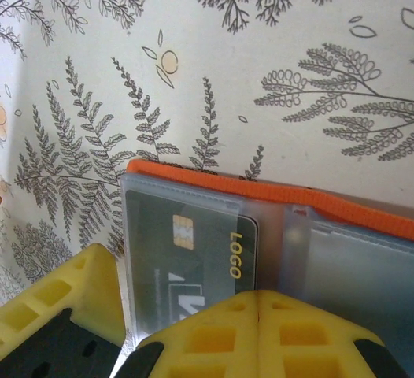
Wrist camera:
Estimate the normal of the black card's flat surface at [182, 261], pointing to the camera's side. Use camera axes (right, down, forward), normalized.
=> [-0.59, 0.24, -0.77]
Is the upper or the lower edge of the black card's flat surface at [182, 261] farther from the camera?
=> Lower
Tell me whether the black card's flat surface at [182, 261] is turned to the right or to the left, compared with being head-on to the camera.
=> Left
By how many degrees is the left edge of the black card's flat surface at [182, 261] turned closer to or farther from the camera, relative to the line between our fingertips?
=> Farther by 28°
